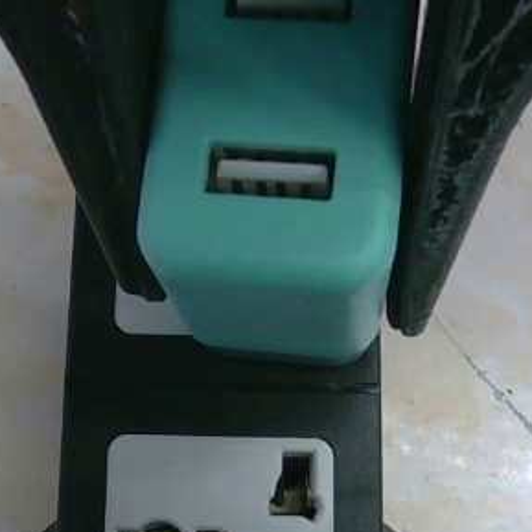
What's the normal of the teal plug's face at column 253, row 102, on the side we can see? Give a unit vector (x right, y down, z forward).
(-0.04, -0.27, -0.96)
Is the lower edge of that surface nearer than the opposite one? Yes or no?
yes
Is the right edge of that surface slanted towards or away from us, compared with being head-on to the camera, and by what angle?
towards us by 4°
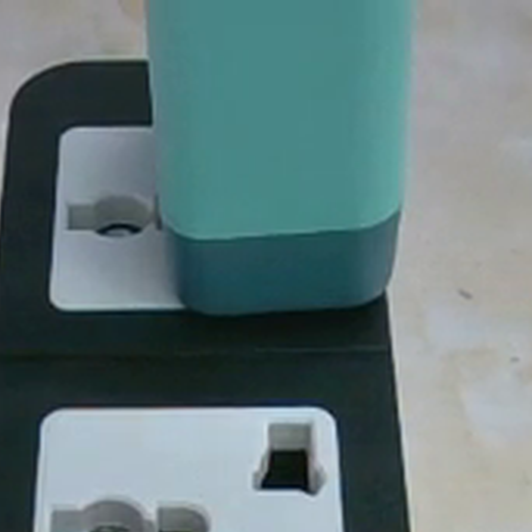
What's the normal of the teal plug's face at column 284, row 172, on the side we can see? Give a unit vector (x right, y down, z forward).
(0.01, 0.54, -0.84)
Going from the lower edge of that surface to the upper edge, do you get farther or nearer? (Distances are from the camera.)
nearer
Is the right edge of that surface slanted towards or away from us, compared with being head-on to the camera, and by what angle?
away from us by 1°
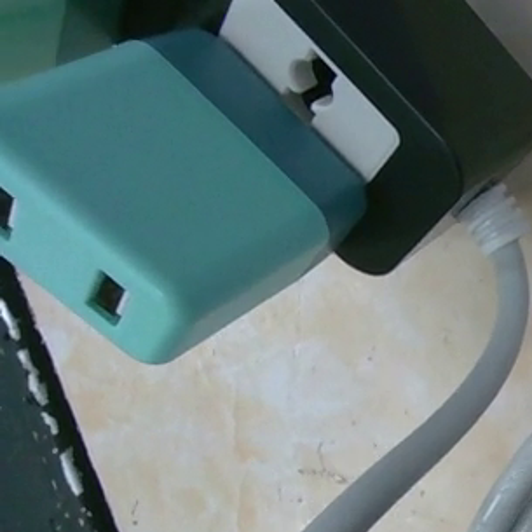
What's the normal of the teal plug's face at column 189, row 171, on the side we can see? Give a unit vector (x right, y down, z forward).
(0.23, -0.46, -0.86)
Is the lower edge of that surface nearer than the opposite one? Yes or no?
yes
